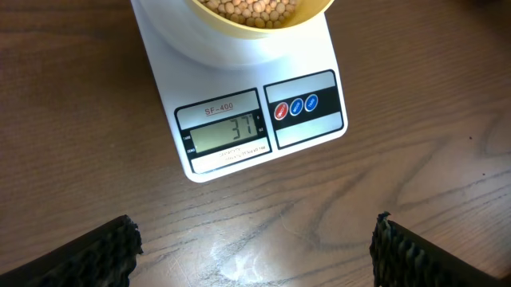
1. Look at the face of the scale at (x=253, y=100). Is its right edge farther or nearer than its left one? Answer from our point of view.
farther
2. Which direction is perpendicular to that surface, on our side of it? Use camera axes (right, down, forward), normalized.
[0.27, 0.10, -0.96]
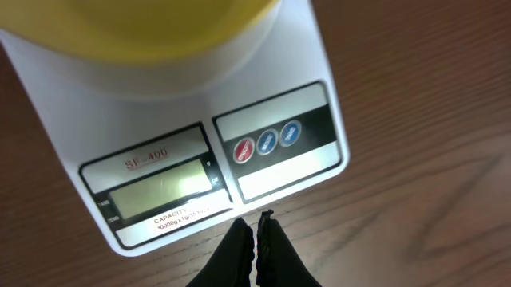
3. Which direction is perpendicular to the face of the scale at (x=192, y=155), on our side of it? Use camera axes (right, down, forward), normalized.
[0.20, 0.20, -0.96]
